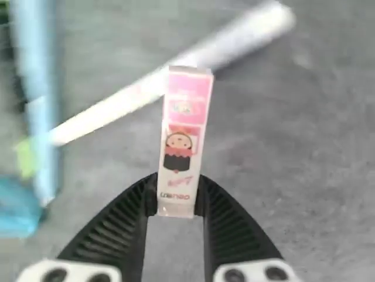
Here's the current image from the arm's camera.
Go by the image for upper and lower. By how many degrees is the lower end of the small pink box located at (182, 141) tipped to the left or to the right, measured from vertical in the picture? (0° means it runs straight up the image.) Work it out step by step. Ends: lower (173, 216); upper (190, 67)
Result: left by 6°
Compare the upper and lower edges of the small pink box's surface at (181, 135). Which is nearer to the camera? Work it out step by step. Normal (right, down, forward): (-0.03, 0.51, -0.86)
Result: upper
